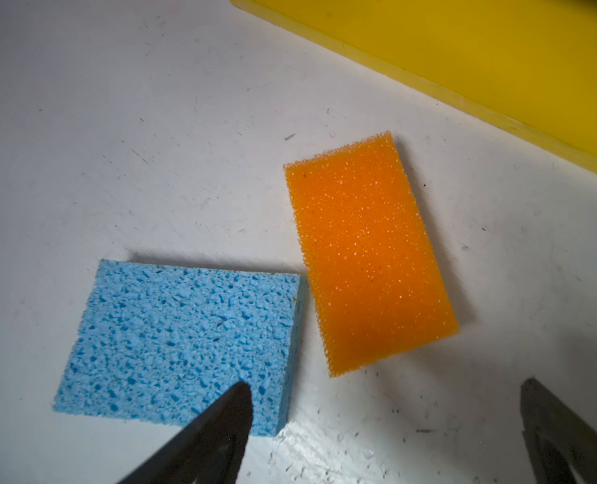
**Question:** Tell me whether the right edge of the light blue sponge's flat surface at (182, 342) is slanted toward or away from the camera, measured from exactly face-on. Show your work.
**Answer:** Normal (right, down, forward): x=-0.34, y=-0.24, z=-0.91
Result: Toward the camera.

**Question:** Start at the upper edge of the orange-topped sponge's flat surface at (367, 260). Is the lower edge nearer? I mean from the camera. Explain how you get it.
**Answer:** Normal (right, down, forward): x=-0.33, y=-0.24, z=-0.91
Result: Yes.

